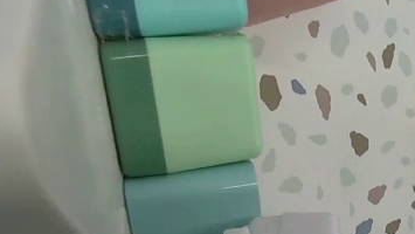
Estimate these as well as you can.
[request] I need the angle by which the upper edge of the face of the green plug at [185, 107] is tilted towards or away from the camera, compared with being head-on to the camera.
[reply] 7 deg towards.
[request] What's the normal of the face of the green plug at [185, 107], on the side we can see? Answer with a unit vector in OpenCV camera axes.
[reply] (0.05, 0.14, -0.99)
